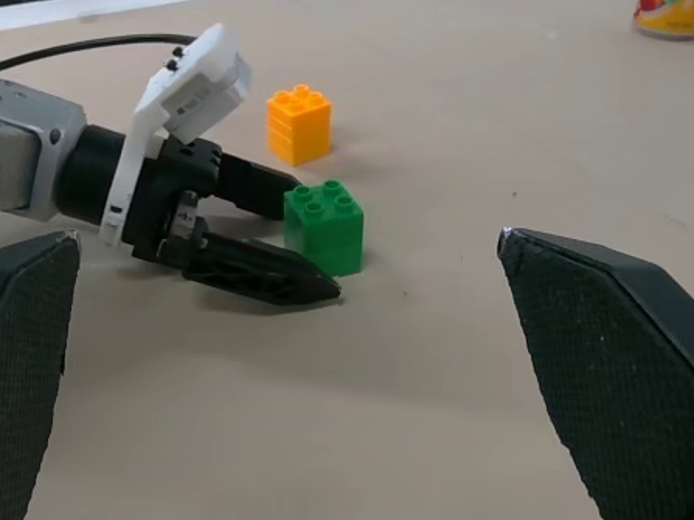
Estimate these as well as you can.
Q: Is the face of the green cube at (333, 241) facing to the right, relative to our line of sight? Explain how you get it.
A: Normal (right, down, forward): (0.34, 0.60, -0.72)
Result: Yes.
